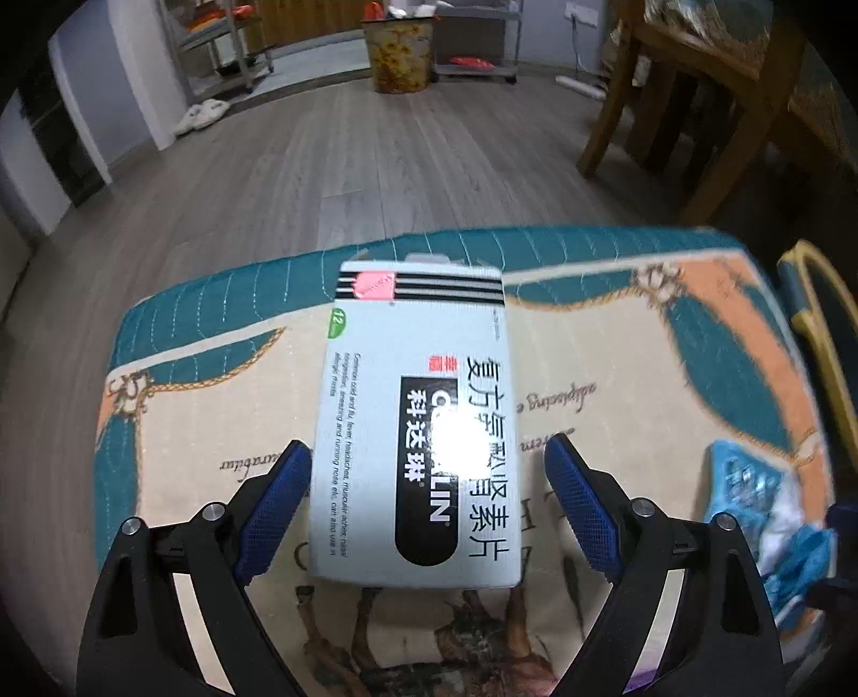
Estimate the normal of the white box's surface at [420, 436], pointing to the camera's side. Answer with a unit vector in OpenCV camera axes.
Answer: [0.02, -0.44, -0.90]
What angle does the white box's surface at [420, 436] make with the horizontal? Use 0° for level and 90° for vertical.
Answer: 1°
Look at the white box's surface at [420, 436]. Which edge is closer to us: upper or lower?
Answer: lower
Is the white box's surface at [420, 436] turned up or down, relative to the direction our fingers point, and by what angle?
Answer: up by 40°
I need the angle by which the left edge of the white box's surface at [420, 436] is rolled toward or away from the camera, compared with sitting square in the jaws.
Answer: 0°
